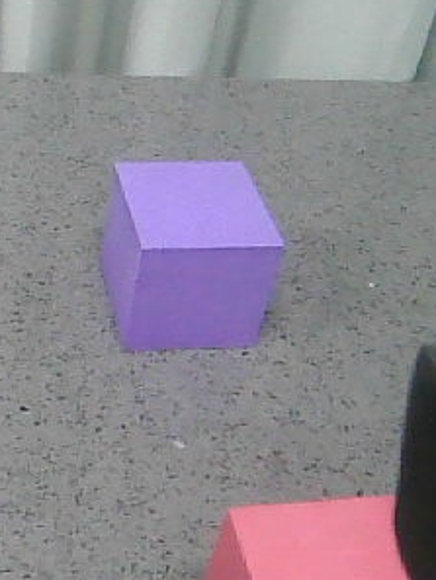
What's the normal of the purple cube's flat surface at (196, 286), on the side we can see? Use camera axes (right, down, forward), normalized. x=0.25, y=0.68, z=-0.69
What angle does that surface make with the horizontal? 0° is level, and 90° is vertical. 90 deg
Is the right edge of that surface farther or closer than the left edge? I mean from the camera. farther
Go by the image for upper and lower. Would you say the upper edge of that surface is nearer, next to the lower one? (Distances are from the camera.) yes
